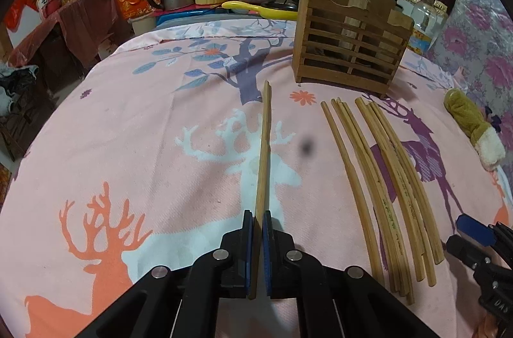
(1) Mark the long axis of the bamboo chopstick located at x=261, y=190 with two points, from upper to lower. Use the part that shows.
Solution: x=269, y=80 and x=252, y=299
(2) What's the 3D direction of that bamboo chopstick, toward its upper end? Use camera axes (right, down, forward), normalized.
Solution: x=0.08, y=-0.82, z=0.56
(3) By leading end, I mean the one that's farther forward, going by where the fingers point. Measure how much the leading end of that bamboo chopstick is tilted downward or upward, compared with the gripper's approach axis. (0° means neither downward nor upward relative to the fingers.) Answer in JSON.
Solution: {"direction": "up", "degrees": 40}
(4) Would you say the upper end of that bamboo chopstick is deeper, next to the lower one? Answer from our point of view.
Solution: Yes
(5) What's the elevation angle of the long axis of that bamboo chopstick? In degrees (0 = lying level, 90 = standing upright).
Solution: 0°
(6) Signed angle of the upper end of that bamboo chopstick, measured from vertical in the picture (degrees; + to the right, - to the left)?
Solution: 4
